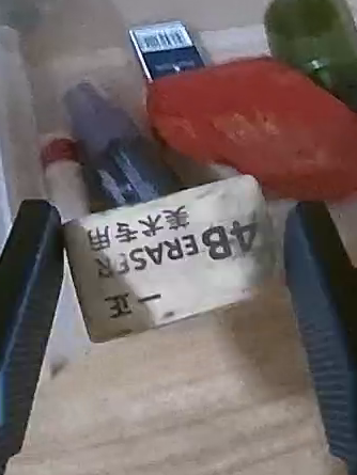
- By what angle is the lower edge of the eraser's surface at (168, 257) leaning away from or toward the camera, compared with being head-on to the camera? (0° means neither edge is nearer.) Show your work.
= Normal (right, down, forward): [0.14, 0.00, -0.99]
Result: 2 degrees away from the camera.
